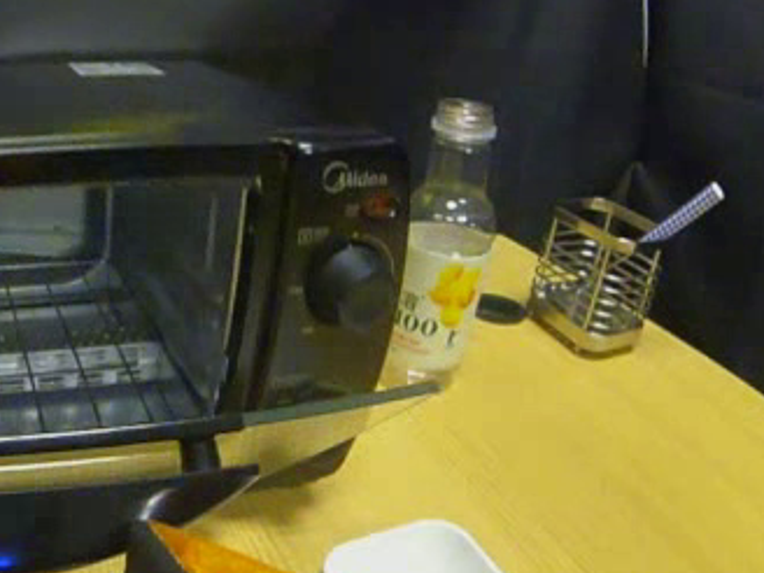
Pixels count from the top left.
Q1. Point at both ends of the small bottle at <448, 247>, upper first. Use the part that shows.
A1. <466, 100> and <414, 391>

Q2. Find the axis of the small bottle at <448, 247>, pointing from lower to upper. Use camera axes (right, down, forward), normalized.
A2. [0.16, -0.95, -0.26]

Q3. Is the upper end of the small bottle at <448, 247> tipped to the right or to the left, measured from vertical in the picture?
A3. To the right.

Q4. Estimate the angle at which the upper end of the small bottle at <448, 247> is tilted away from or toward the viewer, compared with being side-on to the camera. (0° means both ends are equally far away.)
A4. 11 degrees toward the viewer.

